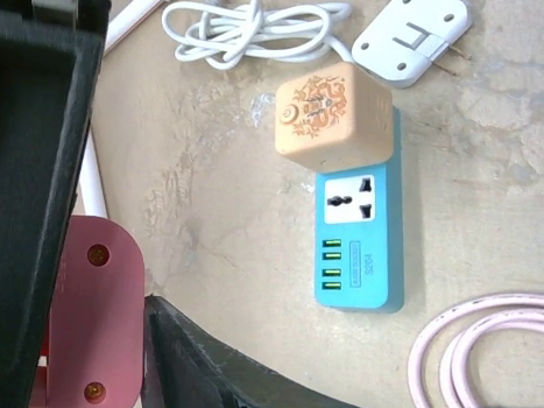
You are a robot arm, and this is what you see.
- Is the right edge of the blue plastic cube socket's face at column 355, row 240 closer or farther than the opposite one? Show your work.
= Normal (right, down, forward): (-0.46, -0.24, -0.85)
Result: Closer.
